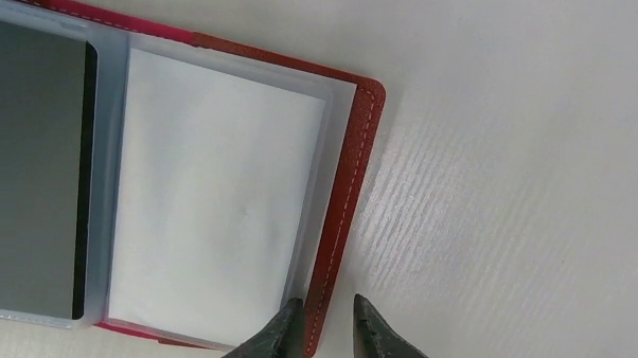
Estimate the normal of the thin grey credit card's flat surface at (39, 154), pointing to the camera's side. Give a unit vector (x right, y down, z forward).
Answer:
x=0.06, y=0.18, z=-0.98
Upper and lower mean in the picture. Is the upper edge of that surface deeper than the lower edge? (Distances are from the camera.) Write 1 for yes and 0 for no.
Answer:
0
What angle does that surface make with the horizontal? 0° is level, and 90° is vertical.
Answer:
2 degrees.
